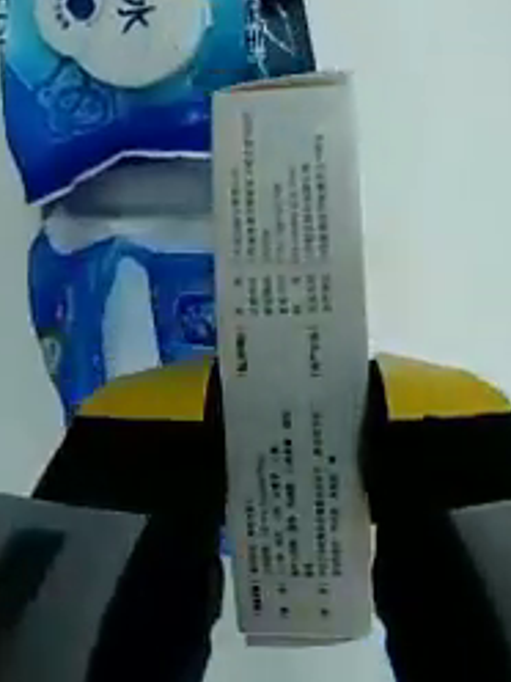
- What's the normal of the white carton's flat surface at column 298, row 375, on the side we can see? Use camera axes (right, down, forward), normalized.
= [-0.13, 0.11, -0.99]
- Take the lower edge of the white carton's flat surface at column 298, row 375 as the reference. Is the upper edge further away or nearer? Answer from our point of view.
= nearer
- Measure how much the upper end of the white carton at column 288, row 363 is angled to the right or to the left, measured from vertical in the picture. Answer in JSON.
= {"direction": "left", "degrees": 1}
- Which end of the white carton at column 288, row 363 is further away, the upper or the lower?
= lower
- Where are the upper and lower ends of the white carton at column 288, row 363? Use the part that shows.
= column 281, row 76 and column 296, row 643
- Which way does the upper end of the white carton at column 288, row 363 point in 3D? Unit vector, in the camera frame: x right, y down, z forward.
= [-0.02, -0.99, -0.10]
